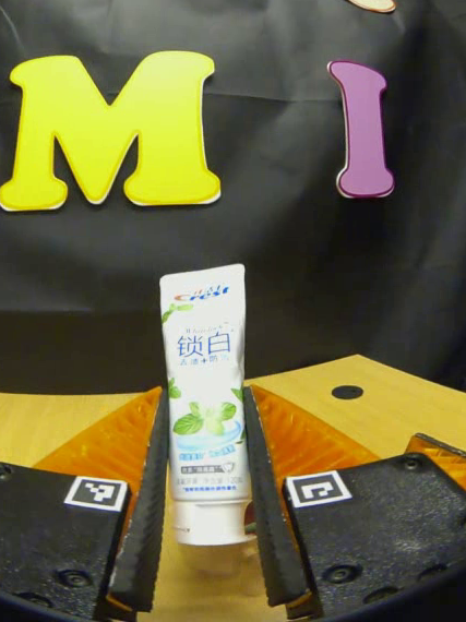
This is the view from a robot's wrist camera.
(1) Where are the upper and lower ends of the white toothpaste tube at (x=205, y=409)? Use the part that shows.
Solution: (x=201, y=265) and (x=210, y=547)
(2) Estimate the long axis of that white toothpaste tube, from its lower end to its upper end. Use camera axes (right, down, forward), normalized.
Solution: (-0.06, -0.94, 0.33)
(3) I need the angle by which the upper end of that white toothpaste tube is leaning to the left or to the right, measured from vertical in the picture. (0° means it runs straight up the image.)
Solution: 2 deg left
